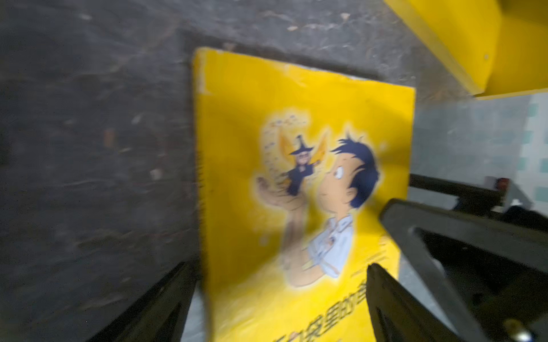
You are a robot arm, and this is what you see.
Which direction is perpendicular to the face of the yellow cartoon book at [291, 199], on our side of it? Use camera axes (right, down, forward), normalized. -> [0.43, 0.13, -0.89]
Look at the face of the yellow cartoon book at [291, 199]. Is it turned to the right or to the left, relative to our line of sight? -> to the right
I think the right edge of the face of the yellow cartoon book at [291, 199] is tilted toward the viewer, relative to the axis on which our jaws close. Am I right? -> no
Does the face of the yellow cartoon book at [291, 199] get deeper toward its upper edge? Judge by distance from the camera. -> no
